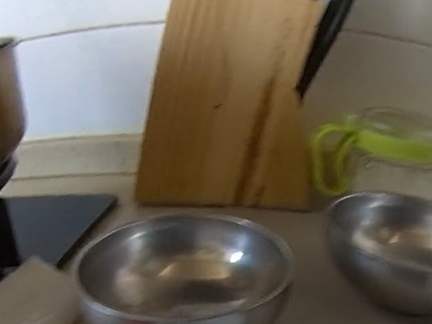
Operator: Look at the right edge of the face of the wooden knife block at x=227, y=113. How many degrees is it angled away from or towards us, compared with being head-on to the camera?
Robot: 7° towards us
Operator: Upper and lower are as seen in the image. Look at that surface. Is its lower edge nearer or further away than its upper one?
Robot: further away
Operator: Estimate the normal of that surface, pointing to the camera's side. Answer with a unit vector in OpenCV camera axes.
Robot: [-0.13, 0.32, -0.94]
